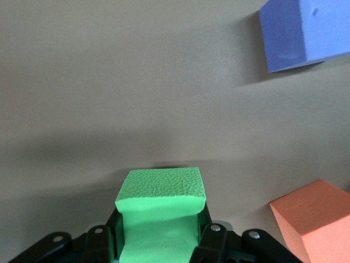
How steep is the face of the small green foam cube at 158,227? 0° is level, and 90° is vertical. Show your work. Normal (right, down, forward): [0.01, 0.07, -1.00]
Up: [0.02, 0.14, -0.99]
Result: 4°
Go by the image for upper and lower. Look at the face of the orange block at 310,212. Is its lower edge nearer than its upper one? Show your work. Normal (right, down, forward): [-0.43, -0.89, -0.14]
Result: yes
